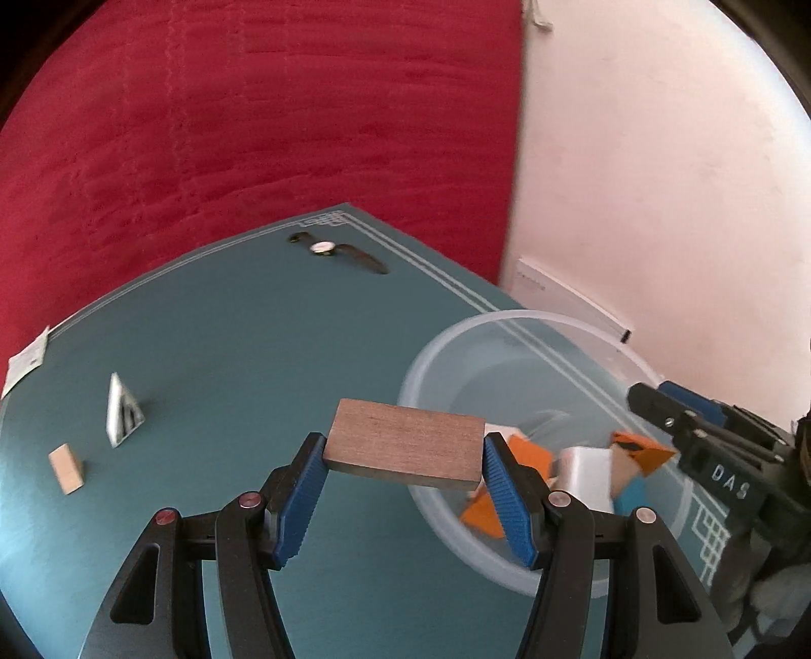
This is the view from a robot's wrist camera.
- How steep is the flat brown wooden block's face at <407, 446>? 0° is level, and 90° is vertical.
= 8 deg.
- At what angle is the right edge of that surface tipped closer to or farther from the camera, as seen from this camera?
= 0 deg.
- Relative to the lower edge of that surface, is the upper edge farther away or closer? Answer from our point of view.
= Farther away.
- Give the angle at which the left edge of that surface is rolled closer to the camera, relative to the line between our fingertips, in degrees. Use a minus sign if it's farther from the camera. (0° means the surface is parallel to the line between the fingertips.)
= 0
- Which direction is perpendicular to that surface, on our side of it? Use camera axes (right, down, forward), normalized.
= (0.00, -0.67, -0.74)
